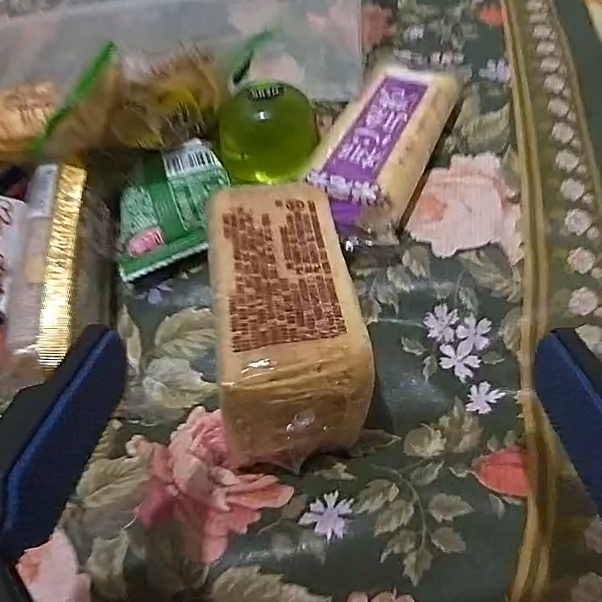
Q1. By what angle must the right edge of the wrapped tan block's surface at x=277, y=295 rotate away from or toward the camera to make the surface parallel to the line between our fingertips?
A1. 0°

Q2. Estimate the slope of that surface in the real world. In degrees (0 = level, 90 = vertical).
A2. 5°

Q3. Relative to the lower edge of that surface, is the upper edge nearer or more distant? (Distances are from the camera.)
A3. more distant

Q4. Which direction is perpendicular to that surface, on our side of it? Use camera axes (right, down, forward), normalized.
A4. (-0.03, -0.55, -0.84)

